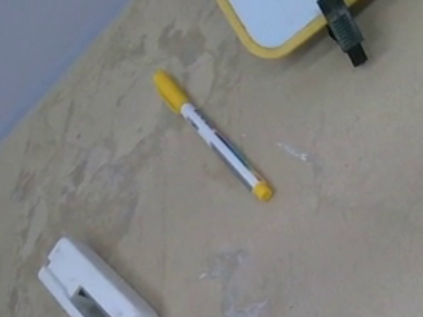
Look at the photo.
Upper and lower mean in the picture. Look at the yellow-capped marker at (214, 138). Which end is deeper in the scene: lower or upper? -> the upper end
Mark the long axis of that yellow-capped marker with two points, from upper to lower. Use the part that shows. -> (154, 74) and (269, 198)
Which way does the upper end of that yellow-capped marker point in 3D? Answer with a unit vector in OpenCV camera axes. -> [-0.49, -0.52, 0.70]
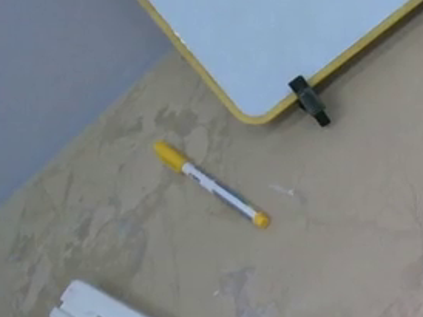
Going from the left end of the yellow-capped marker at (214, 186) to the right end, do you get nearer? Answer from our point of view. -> yes
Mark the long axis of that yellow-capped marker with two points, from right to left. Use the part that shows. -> (269, 224) and (153, 144)
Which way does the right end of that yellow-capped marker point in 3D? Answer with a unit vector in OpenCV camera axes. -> [0.56, 0.38, -0.74]
